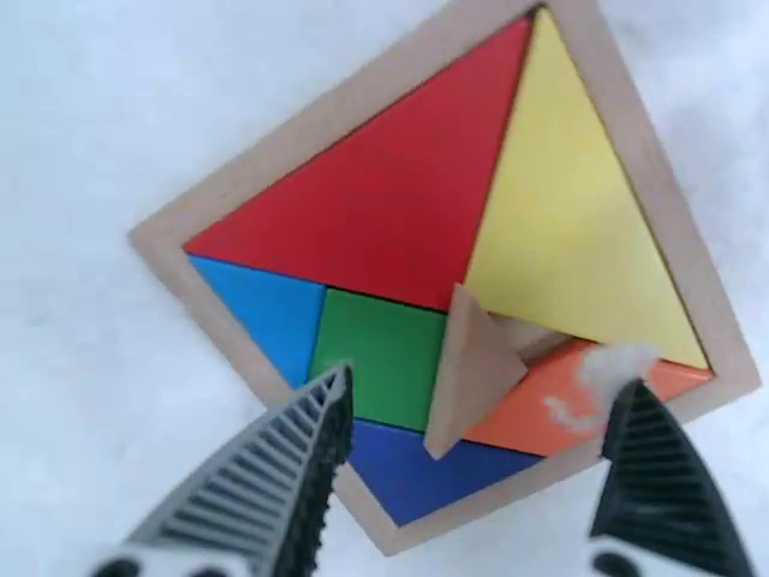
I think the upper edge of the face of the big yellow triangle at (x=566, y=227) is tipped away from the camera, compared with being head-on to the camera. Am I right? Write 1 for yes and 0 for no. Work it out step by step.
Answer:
Normal (right, down, forward): x=0.03, y=0.32, z=-0.95
Result: 0
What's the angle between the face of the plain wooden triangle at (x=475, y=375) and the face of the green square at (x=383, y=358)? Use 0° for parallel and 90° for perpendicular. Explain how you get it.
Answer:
Normal (right, down, forward): x=0.26, y=0.29, z=-0.92
Other normal: x=-0.03, y=0.35, z=-0.94
Result: 17°.
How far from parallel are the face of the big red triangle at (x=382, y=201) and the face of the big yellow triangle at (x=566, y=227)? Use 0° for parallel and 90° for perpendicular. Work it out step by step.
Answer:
Normal (right, down, forward): x=-0.02, y=0.32, z=-0.95
Other normal: x=0.03, y=0.32, z=-0.95
Result: 3°.
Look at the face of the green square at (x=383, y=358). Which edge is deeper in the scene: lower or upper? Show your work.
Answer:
Normal (right, down, forward): x=-0.03, y=0.35, z=-0.94
Result: Lower.
